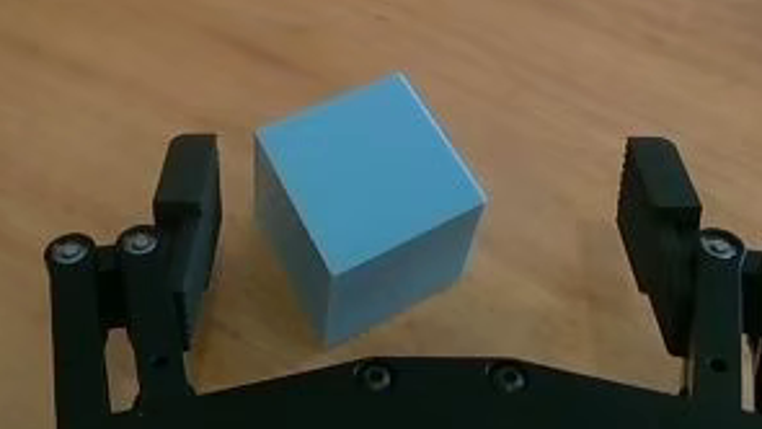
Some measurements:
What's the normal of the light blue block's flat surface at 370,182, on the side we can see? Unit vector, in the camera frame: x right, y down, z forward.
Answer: x=0.09, y=-0.46, z=-0.89
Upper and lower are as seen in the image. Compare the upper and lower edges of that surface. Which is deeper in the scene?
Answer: Upper
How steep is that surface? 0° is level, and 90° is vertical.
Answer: 1 degree
